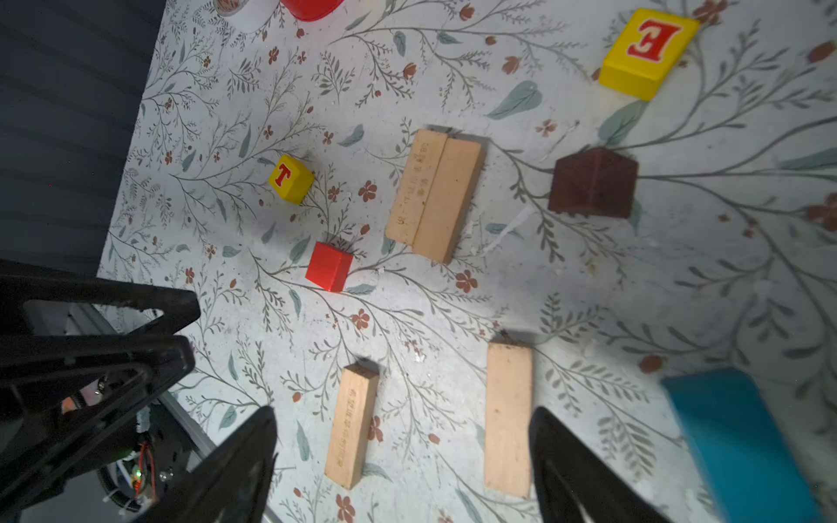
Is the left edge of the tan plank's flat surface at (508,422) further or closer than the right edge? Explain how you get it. Normal (right, down, forward): x=-0.40, y=-0.08, z=-0.91
Result: further
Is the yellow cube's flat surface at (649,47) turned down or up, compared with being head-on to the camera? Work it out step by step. Normal (right, down, forward): x=-0.42, y=-0.08, z=-0.90
Result: up
